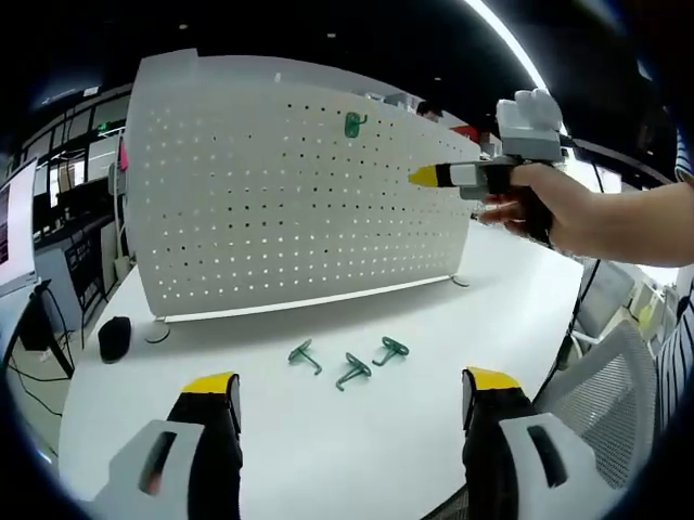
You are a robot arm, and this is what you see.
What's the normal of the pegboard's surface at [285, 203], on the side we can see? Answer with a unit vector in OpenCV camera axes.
[0.44, 0.36, -0.82]
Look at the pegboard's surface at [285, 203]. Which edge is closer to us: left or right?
Left.
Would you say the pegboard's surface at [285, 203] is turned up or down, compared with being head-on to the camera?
Down.
